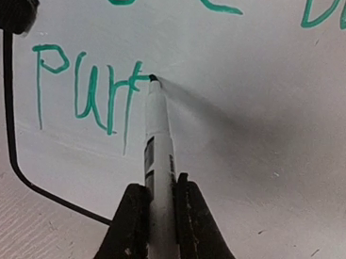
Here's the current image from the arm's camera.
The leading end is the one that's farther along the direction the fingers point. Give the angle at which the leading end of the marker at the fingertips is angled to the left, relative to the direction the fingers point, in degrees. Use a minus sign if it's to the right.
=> 3
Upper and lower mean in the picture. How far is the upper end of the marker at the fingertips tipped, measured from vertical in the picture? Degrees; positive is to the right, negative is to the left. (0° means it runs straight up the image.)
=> -4
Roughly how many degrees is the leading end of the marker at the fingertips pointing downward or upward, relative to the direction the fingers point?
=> 2° up
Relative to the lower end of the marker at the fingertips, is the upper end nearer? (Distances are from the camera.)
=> no
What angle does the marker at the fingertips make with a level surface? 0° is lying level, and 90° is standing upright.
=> 26°
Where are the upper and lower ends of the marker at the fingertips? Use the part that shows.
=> (153, 74) and (166, 258)
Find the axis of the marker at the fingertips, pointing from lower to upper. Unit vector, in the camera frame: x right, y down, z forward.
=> x=-0.08, y=-0.71, z=0.70
